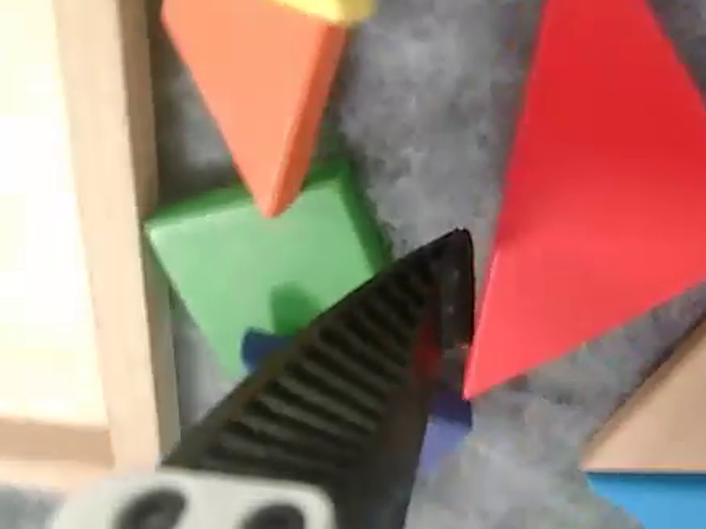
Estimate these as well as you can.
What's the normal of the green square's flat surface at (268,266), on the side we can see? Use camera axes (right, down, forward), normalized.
x=-0.18, y=0.55, z=-0.81
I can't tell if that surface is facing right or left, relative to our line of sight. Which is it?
left
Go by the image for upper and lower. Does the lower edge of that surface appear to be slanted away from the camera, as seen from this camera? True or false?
true
